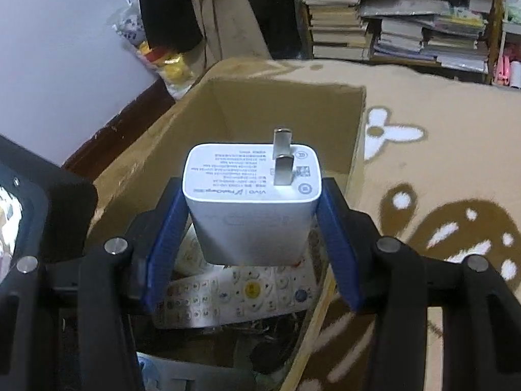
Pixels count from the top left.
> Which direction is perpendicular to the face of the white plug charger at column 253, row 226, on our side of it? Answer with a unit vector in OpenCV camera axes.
(0.00, 0.78, -0.62)
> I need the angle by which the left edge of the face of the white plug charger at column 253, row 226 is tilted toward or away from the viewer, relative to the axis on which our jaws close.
away by 1°
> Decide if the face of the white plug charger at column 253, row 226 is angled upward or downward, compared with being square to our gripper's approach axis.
down
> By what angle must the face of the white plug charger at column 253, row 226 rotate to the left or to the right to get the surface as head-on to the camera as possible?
turn it right by 2°
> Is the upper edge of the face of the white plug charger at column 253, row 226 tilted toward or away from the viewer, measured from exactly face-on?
toward
